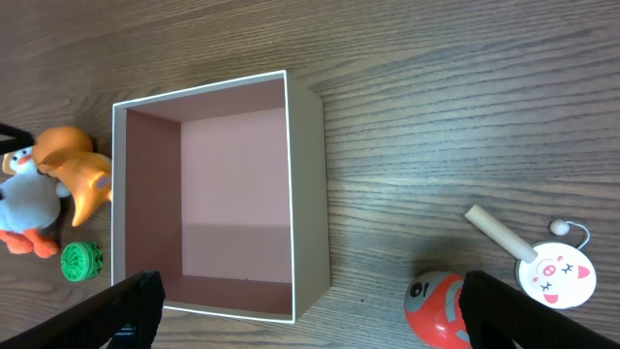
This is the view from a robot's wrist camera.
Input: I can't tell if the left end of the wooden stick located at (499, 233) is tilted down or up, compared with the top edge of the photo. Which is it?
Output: Up
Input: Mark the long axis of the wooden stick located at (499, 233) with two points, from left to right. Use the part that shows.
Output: (469, 209) and (533, 259)
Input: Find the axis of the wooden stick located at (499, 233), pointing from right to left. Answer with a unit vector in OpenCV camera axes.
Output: x=-0.71, y=-0.64, z=0.30
